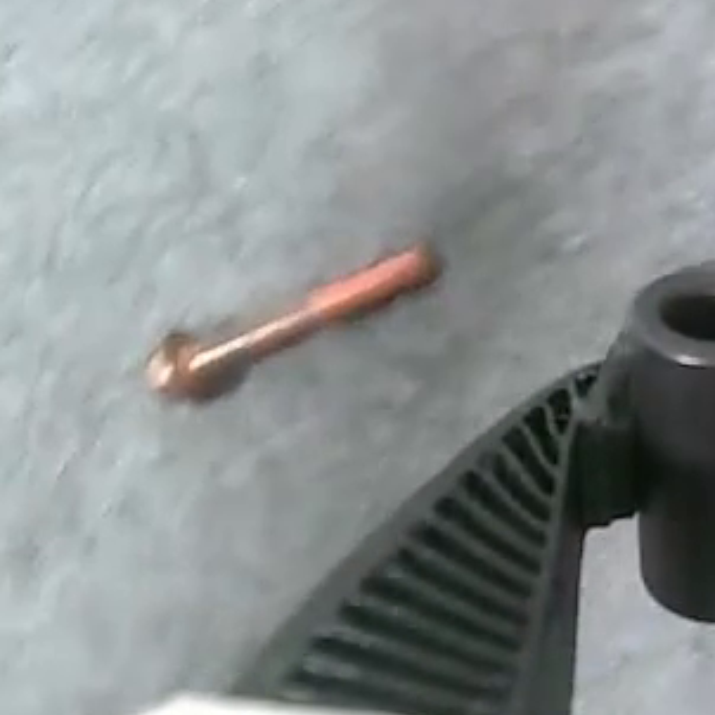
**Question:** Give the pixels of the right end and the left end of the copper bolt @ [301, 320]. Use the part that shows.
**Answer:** [434, 255] and [154, 393]

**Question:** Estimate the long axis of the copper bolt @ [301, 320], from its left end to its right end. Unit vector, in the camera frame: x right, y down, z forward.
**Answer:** x=0.81, y=-0.41, z=-0.42

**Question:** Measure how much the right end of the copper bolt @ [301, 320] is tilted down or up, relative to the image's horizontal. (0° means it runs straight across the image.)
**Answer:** 26 deg up

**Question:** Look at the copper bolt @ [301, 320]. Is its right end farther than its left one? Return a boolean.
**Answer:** false

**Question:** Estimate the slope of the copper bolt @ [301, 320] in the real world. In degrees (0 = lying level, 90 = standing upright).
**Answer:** 3 deg

